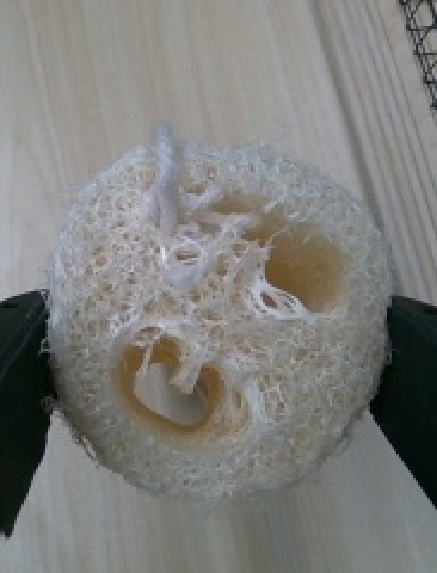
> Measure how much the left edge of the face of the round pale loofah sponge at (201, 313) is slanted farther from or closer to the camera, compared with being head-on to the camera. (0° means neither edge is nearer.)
6 degrees closer to the camera
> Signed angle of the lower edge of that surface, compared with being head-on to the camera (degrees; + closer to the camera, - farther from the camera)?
-4
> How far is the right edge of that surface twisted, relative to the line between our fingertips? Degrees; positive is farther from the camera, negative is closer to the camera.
1
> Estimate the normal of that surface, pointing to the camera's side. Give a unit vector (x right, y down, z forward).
(0.14, 0.02, -0.99)
